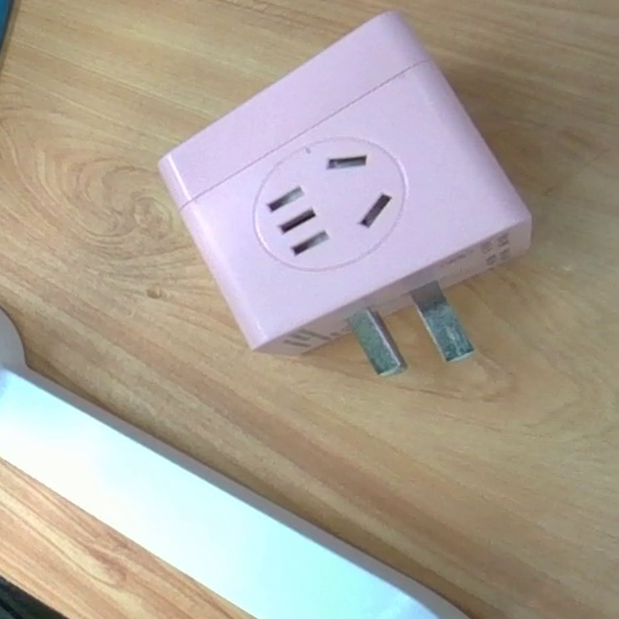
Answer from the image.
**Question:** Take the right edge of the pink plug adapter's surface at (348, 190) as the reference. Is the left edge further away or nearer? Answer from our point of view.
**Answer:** further away

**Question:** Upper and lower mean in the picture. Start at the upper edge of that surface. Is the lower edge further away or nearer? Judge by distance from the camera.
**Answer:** nearer

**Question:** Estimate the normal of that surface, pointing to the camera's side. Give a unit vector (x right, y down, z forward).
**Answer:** (-0.16, -0.08, -0.98)

